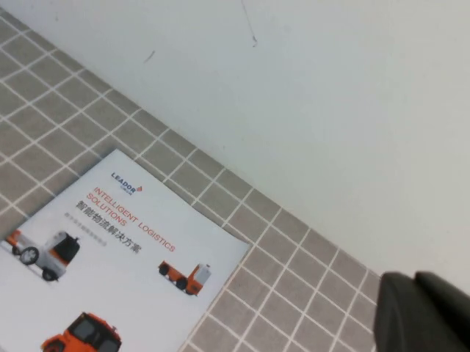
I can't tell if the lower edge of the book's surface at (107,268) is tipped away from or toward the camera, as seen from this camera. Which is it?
toward
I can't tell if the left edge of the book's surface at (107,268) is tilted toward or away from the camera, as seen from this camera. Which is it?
toward
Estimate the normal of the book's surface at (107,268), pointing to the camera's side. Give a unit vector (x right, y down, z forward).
(0.37, -0.56, -0.74)
